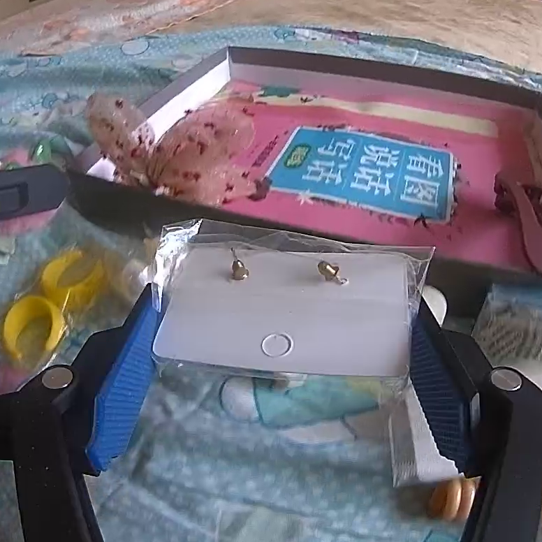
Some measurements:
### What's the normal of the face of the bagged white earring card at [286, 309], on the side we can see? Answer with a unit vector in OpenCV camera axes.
x=-0.11, y=-0.54, z=-0.83

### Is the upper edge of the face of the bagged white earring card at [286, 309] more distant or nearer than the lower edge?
More distant

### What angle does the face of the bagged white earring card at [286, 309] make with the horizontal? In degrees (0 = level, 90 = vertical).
10°

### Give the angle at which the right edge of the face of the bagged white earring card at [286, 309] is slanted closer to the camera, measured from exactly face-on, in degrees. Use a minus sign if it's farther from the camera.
5

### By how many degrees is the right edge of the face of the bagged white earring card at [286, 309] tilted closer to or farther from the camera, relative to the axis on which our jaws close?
6° closer

